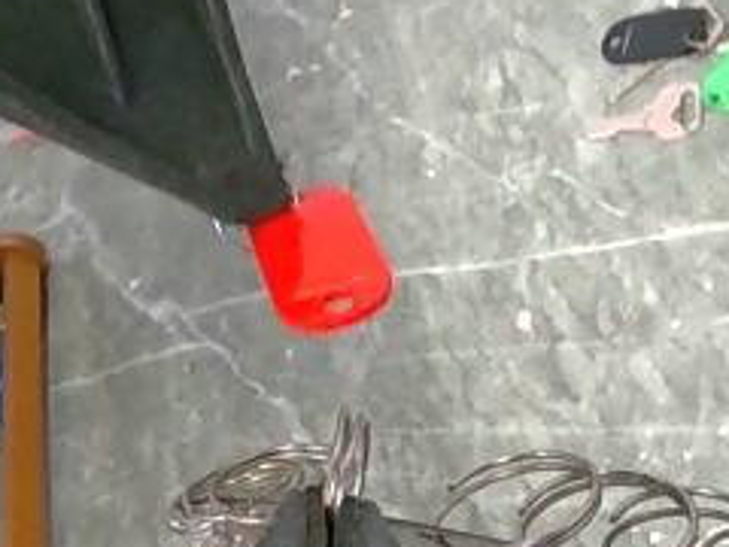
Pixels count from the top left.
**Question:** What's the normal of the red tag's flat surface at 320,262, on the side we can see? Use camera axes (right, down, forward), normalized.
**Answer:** x=-0.32, y=-0.67, z=-0.67

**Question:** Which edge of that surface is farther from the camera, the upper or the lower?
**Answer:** upper

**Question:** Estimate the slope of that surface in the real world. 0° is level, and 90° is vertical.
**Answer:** 24°

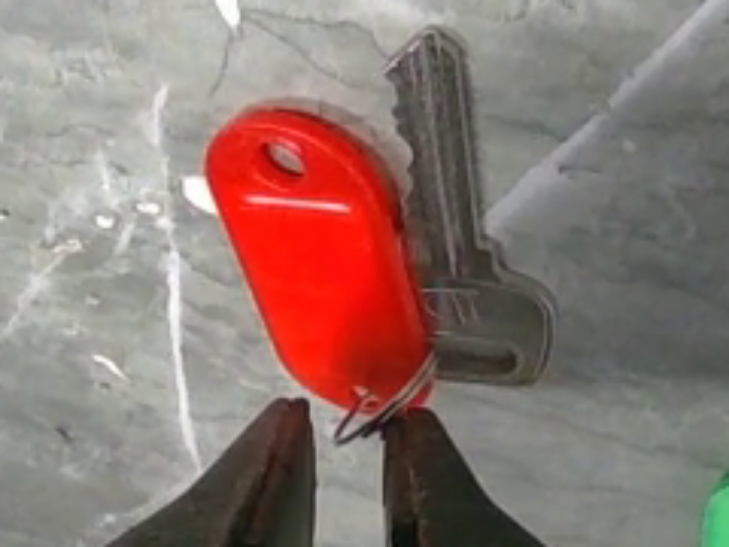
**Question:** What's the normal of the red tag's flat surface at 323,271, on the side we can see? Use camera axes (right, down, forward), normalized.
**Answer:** x=-0.31, y=0.68, z=-0.66

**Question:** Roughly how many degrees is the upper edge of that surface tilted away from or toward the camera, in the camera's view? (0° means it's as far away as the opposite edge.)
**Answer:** toward by 46°

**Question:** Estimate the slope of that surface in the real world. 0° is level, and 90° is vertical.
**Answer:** 3°

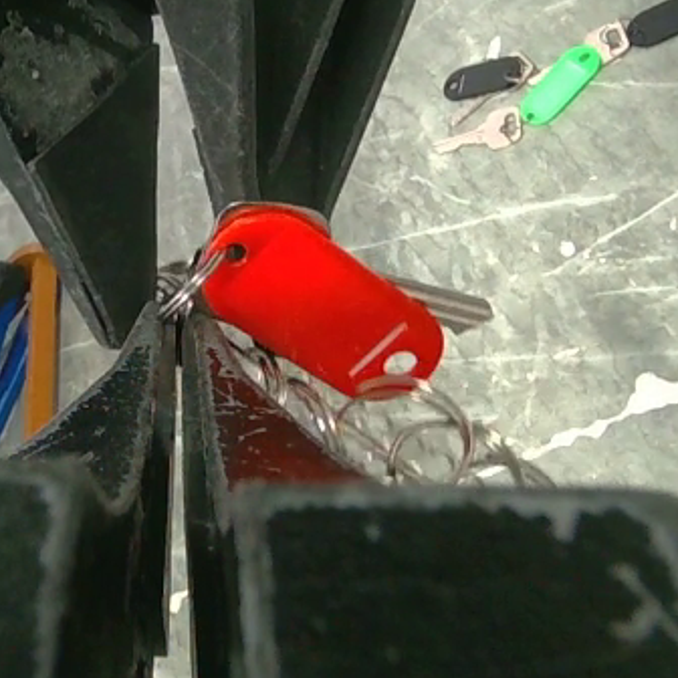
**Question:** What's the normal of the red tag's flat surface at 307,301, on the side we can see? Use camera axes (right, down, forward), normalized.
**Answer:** x=0.21, y=0.51, z=-0.84

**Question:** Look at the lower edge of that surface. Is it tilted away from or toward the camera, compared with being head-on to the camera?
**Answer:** away

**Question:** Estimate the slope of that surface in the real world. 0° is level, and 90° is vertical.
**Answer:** 69°

